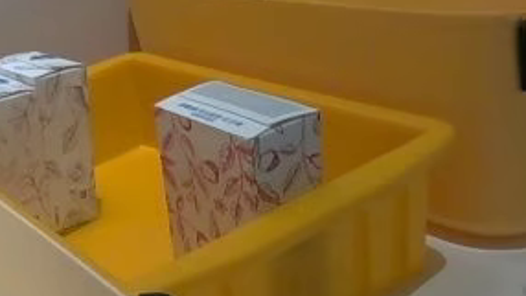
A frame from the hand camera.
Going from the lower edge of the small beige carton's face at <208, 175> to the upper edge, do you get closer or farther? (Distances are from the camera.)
closer
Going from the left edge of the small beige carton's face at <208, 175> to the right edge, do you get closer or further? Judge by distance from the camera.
closer
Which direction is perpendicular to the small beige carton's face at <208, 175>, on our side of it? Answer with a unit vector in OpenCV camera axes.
x=-0.72, y=0.37, z=-0.59
